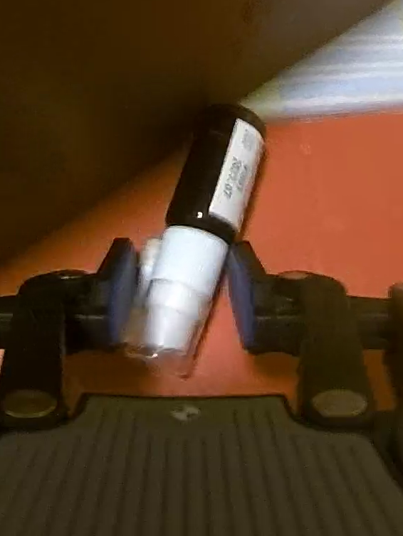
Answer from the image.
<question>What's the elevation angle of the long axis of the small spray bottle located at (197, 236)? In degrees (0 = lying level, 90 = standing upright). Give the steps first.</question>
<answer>Ends: upper (241, 106); lower (151, 364)
Axis, lower to upper (right, down, forward): (0.30, -0.89, 0.34)
Up: (0.04, -0.32, -0.95)
Result: 1°</answer>
